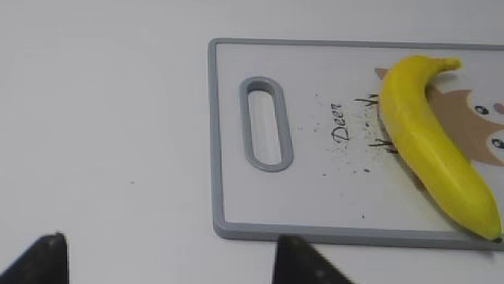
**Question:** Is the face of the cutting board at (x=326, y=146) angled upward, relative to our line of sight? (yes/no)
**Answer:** Yes.

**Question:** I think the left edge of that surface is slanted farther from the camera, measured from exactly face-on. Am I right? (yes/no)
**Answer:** No.

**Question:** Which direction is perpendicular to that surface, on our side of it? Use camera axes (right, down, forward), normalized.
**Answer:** (0.13, -0.66, -0.74)

